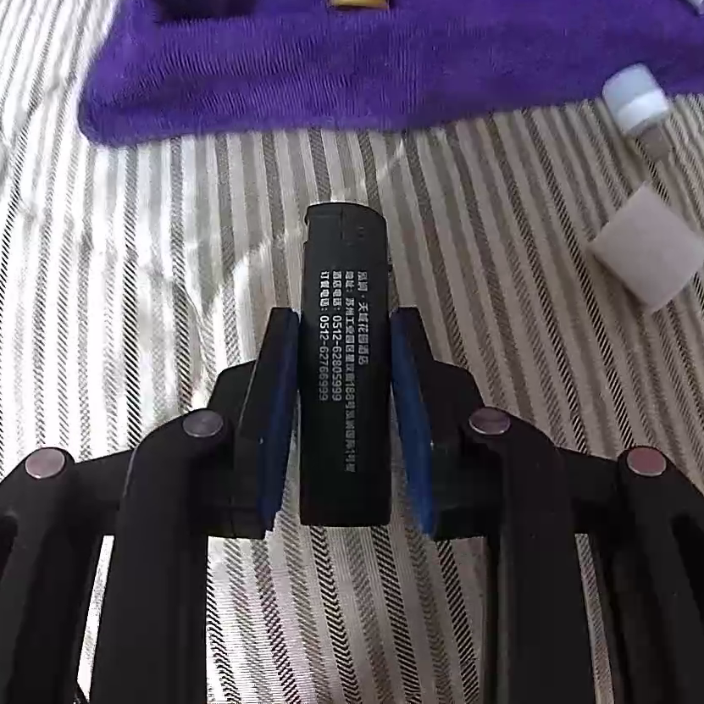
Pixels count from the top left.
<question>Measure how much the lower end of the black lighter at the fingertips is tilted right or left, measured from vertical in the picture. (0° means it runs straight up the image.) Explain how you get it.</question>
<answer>Ends: lower column 344, row 527; upper column 343, row 202
Result: 0 deg</answer>
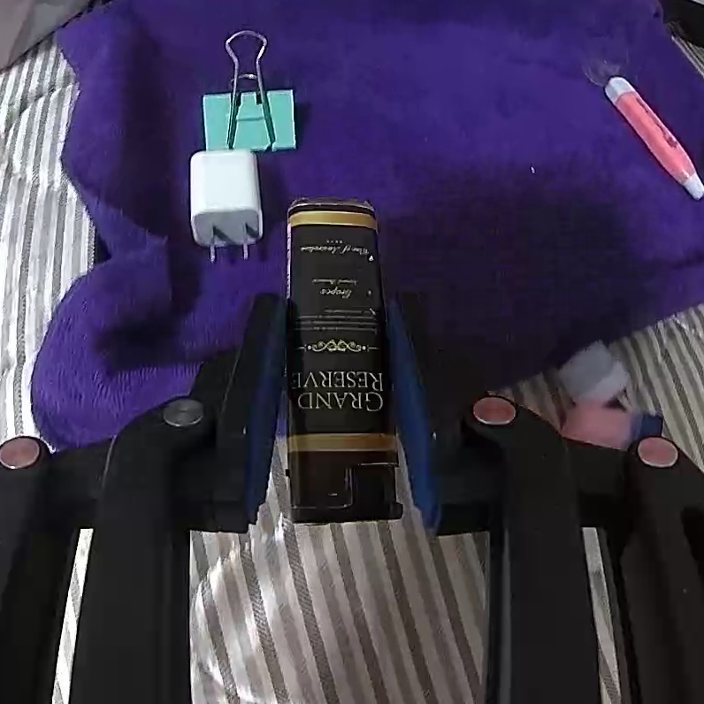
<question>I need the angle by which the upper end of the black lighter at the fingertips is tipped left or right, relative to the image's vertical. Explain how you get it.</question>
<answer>Ends: upper column 331, row 198; lower column 345, row 523
Result: 2 deg left</answer>
